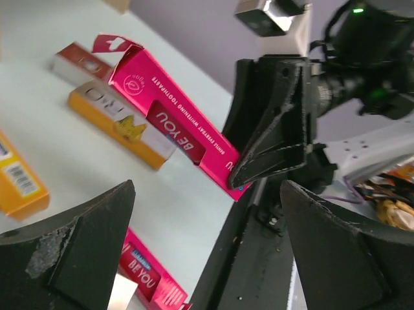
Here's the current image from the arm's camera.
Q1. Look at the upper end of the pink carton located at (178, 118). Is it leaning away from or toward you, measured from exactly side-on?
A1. Toward.

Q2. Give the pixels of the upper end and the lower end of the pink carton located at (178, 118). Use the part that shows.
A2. (99, 34) and (246, 191)

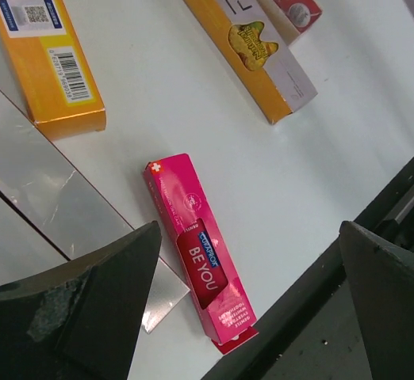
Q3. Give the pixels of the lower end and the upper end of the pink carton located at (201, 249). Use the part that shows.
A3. (239, 346) and (166, 157)

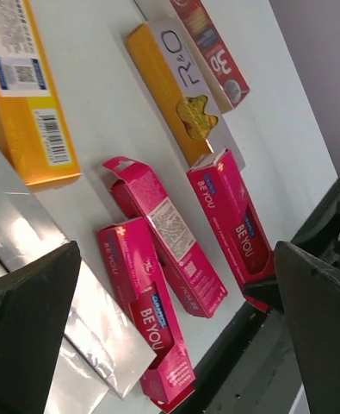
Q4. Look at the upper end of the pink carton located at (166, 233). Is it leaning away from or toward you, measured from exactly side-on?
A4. Toward.

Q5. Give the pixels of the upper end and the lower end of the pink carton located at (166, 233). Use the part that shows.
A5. (119, 154) and (215, 314)

